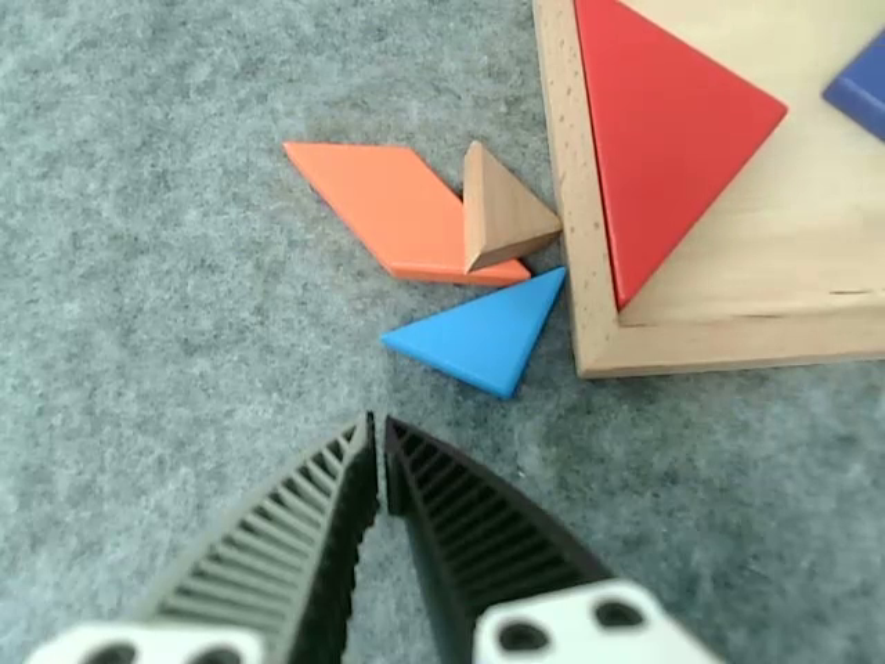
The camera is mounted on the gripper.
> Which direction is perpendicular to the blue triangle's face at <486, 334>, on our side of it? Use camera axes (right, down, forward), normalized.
[-0.05, -0.28, -0.96]
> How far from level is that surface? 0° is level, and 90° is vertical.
3 degrees
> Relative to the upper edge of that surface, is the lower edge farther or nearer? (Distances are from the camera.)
nearer
